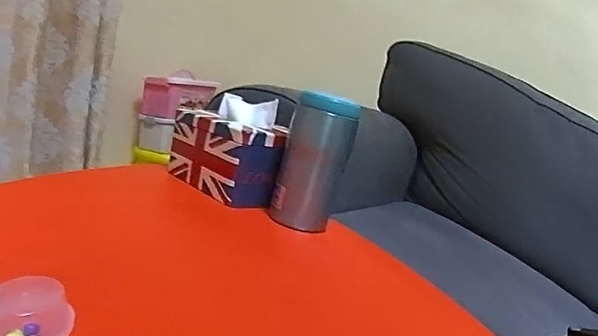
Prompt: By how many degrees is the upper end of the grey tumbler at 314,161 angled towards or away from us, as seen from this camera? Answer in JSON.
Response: {"direction": "towards", "degrees": 9}

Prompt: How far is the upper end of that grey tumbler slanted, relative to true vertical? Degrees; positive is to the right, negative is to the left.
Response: 0

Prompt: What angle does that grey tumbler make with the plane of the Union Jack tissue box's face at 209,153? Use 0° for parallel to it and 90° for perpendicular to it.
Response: 2°

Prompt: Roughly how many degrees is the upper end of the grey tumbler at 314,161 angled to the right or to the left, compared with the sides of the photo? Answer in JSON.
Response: {"direction": "right", "degrees": 16}

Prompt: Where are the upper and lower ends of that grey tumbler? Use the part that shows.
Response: 334,95 and 295,228

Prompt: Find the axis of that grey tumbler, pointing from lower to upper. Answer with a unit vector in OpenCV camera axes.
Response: (0.26, -0.95, -0.17)

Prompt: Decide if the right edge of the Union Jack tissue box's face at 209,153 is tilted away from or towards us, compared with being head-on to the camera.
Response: towards

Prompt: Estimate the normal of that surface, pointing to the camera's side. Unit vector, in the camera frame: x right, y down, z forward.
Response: (-0.74, -0.05, -0.67)

